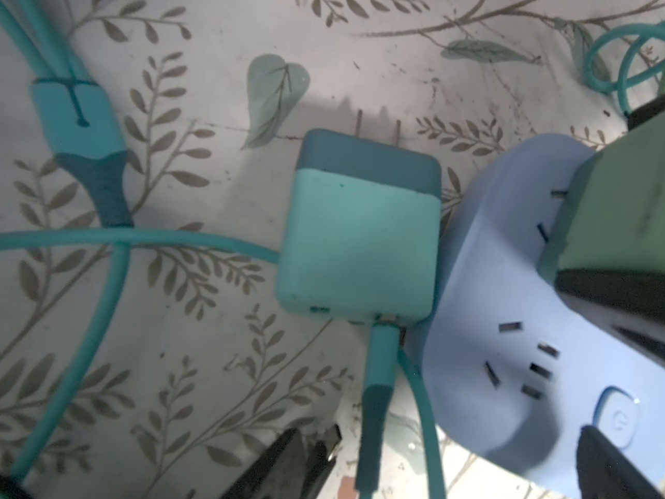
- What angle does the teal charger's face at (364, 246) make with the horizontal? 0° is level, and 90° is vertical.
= 5°
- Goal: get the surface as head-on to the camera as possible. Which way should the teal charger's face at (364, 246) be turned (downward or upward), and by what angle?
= turn it down by 8°
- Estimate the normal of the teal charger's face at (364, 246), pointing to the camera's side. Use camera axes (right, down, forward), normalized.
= [-0.01, -0.12, -0.99]
